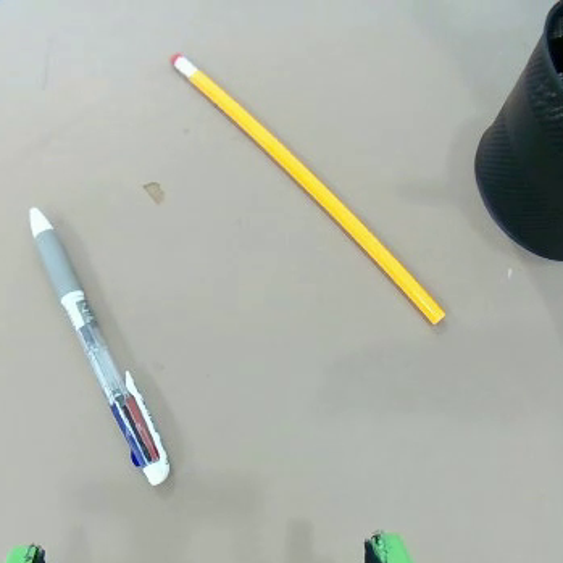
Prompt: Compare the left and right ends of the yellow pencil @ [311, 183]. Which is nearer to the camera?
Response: the right end

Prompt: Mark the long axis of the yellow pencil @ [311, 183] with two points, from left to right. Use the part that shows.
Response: [173, 57] and [439, 321]

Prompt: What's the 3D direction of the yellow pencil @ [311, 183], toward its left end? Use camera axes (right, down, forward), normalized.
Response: [-0.65, -0.73, 0.21]

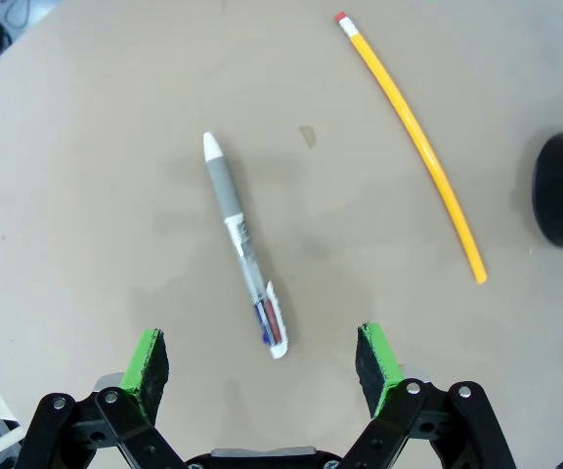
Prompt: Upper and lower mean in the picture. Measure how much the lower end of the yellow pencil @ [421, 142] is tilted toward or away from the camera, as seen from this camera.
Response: away from the camera by 5 deg

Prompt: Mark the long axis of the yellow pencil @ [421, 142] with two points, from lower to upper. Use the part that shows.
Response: [483, 282] and [337, 13]

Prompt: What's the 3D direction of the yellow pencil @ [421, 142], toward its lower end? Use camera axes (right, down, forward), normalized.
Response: [0.50, 0.86, 0.11]

